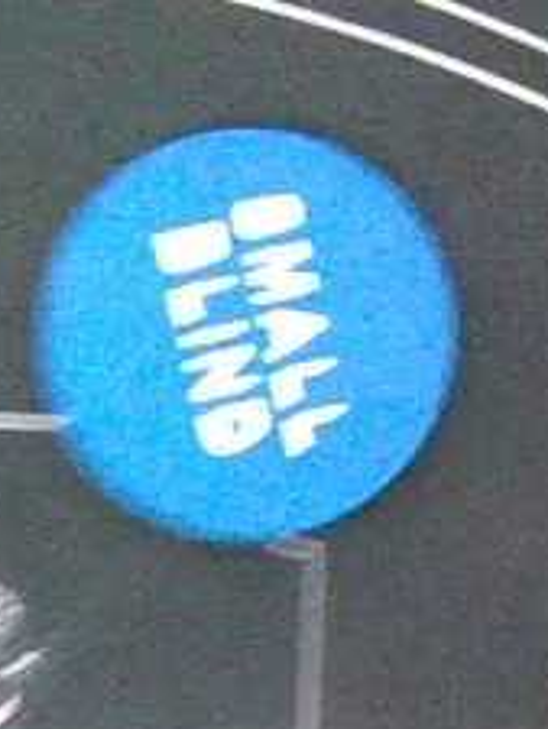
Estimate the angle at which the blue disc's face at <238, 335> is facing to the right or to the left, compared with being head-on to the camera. left by 7 deg
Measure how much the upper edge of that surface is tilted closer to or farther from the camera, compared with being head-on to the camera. farther by 17 deg
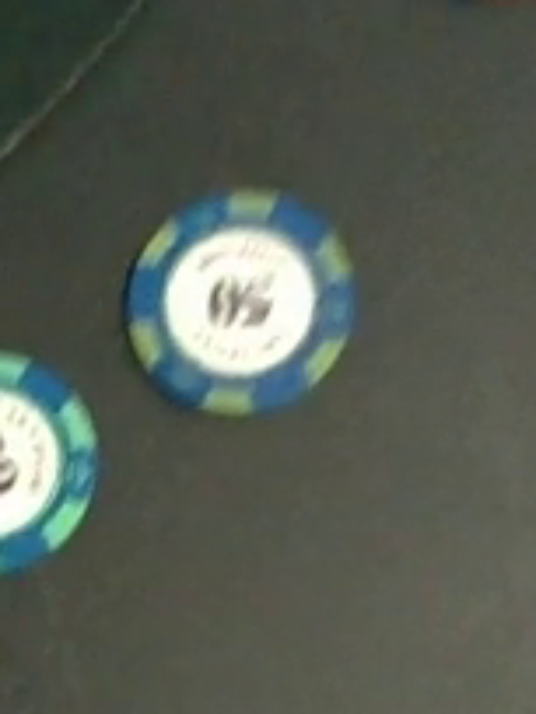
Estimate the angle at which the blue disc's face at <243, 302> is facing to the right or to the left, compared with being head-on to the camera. right by 8 deg
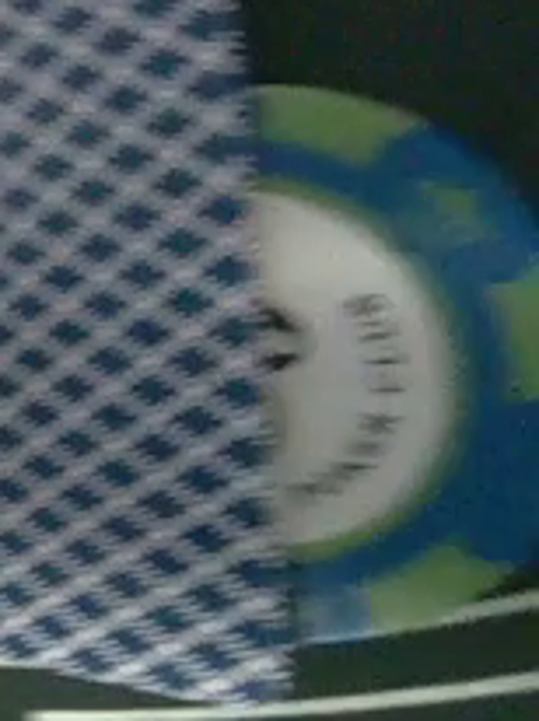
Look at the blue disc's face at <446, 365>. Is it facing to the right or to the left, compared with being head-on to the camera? left
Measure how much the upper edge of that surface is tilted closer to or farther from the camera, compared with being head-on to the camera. closer by 9 deg
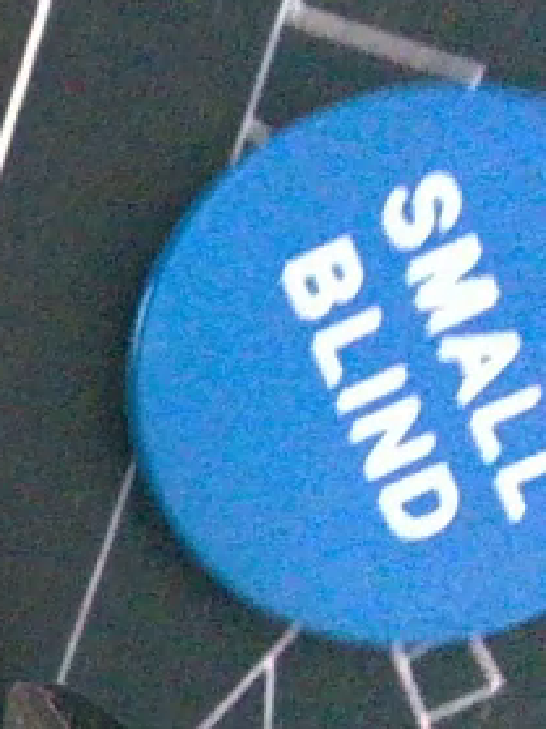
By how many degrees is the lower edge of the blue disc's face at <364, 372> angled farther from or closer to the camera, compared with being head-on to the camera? farther by 7 deg
